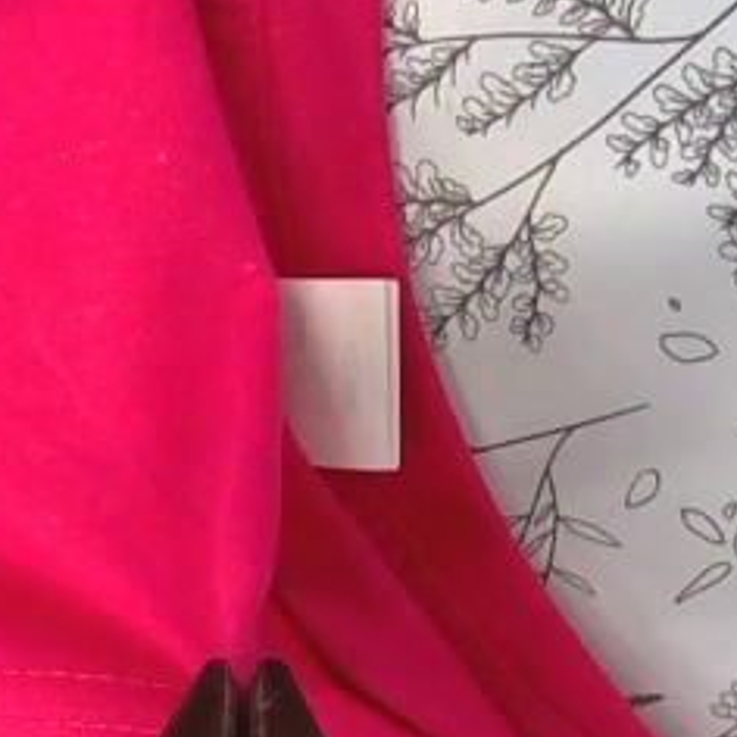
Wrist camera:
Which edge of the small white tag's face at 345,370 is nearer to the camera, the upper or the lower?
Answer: Upper
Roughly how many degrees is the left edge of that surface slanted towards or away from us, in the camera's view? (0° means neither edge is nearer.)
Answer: Away by 12°
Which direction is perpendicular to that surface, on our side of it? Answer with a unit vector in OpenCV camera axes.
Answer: x=-0.18, y=0.21, z=-0.96
